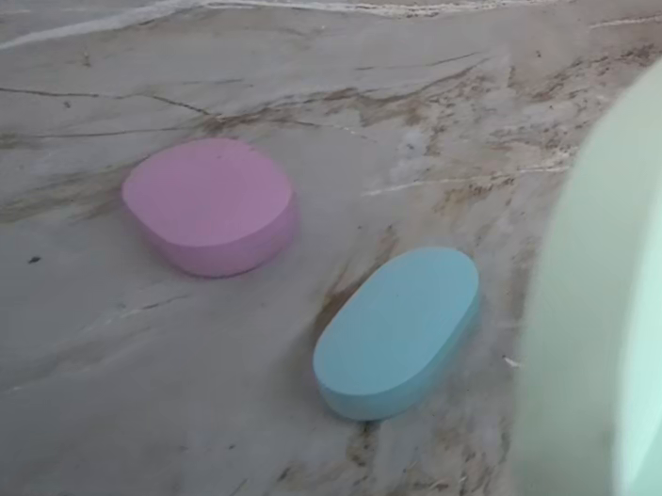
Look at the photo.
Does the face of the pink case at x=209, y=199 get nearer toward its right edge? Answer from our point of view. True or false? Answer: True
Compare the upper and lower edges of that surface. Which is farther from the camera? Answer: Upper
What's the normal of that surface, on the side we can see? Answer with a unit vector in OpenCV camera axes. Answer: x=-0.19, y=-0.59, z=-0.78
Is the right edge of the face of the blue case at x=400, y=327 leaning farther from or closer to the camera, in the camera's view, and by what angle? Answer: 9 deg closer
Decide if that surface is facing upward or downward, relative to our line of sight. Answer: Up
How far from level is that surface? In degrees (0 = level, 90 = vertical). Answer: 1 deg
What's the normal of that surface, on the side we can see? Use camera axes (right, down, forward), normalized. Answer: x=-0.17, y=-0.62, z=-0.76
